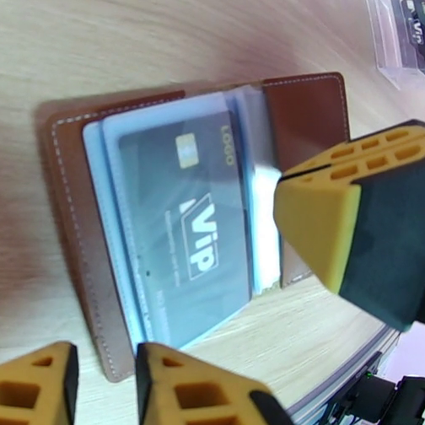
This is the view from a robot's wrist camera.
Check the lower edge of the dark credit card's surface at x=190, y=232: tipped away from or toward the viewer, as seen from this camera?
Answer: away from the viewer
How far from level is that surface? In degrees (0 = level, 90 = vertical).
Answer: 2°
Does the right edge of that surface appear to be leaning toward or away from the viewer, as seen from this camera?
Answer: away from the viewer
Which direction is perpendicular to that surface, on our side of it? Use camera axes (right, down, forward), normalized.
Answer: (0.68, 0.15, -0.72)
